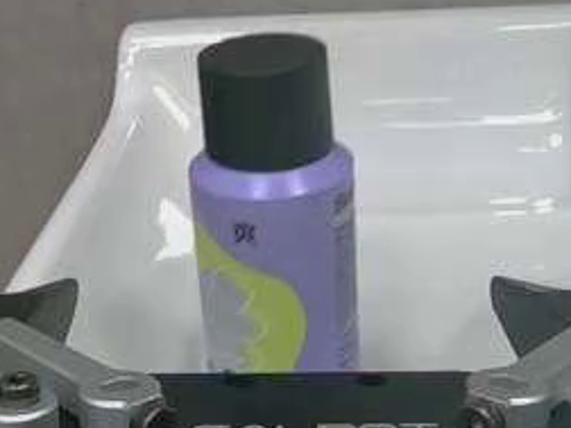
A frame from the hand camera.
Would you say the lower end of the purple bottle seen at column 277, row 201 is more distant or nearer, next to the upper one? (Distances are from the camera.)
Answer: More distant
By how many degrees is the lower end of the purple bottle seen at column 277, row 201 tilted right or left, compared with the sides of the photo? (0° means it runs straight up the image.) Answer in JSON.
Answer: {"direction": "right", "degrees": 8}
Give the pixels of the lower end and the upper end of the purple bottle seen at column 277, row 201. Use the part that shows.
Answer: column 301, row 376 and column 254, row 34
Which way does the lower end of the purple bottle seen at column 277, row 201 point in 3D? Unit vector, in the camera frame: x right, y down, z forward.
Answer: x=0.13, y=0.92, z=0.37
